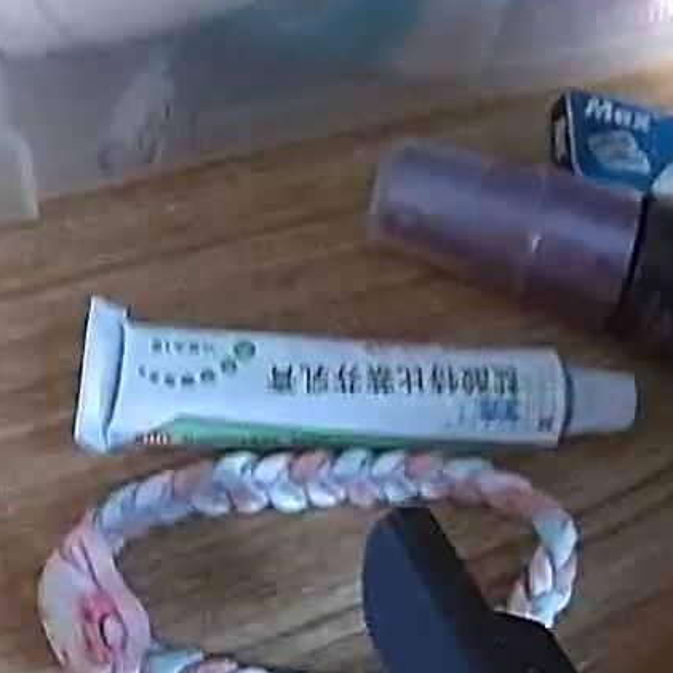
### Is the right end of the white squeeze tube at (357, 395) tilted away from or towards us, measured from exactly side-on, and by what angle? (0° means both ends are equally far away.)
7 degrees away from us

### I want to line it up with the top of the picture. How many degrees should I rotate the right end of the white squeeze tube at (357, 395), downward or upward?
turn it 3 degrees upward

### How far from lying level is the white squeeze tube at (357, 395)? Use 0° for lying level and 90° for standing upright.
3 degrees

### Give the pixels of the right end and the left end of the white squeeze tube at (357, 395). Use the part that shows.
(635, 406) and (78, 377)

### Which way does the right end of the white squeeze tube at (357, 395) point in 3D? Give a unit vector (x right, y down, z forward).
(0.99, 0.06, 0.09)

